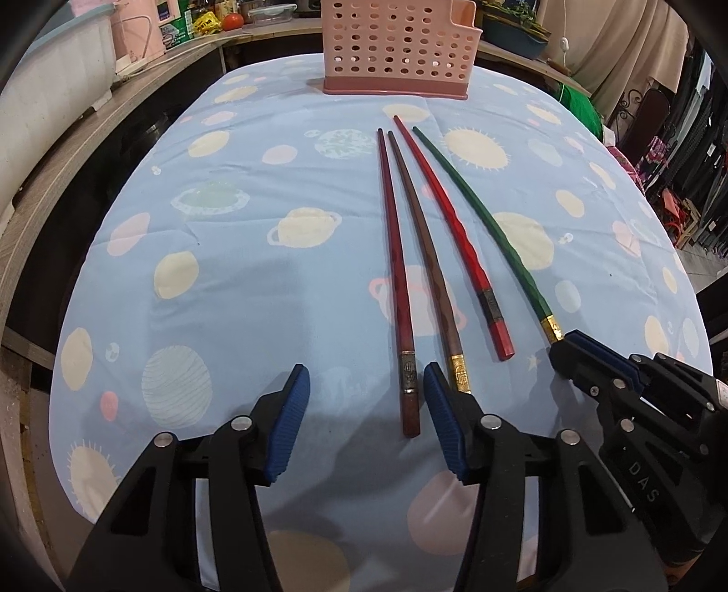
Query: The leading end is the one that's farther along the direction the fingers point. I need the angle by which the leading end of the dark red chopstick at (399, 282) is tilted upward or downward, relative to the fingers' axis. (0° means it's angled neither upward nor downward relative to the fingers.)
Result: 47° up.
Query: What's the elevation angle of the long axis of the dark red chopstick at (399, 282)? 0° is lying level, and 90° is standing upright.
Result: 0°.
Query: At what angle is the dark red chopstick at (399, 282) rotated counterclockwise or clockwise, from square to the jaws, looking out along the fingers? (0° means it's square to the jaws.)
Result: 2° CCW.
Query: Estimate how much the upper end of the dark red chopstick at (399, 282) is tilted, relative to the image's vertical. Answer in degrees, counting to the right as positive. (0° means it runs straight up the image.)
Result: -6
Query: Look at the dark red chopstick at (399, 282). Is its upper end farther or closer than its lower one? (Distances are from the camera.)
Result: Farther.
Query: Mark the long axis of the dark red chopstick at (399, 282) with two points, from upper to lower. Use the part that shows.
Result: (379, 128) and (411, 437)
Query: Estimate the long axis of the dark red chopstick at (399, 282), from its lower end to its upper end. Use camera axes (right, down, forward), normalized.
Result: x=-0.03, y=-0.89, z=0.46
